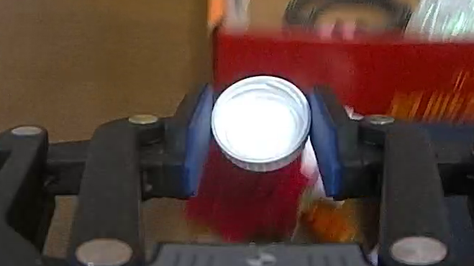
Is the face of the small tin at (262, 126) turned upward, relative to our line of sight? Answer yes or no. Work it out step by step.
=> Normal (right, down, forward): [-0.01, -0.22, -0.97]
Result: yes
